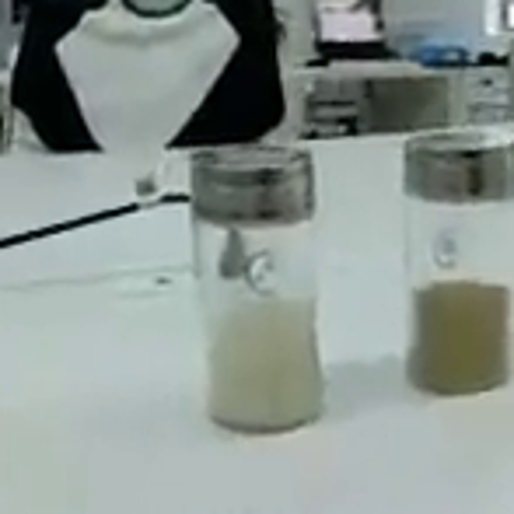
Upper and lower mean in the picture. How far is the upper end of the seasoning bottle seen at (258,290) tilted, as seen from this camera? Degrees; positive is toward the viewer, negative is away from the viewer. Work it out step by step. Ends: upper (252,148); lower (268,431)
Axis, lower to upper (right, down, forward): x=-0.04, y=-0.95, z=-0.31
Result: 21
